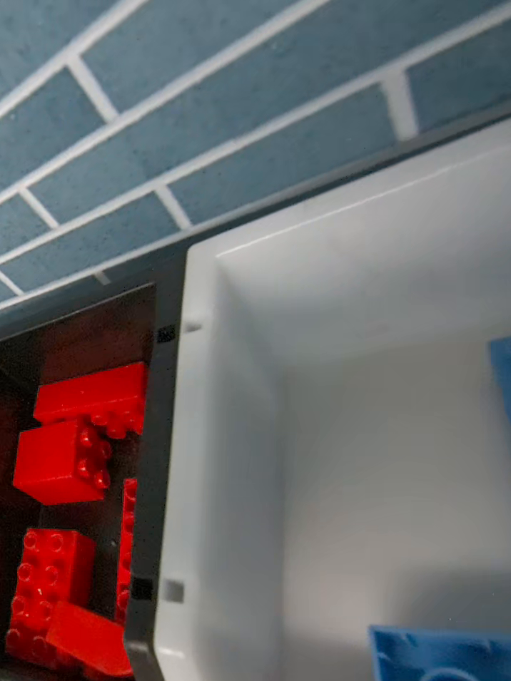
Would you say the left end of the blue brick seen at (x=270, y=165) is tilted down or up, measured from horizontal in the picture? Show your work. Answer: Ends: left (x=176, y=209); right (x=390, y=110)
Result: down
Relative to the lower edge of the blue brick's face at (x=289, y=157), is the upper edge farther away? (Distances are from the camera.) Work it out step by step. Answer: Normal (right, down, forward): (0.02, 0.84, -0.55)
Result: no
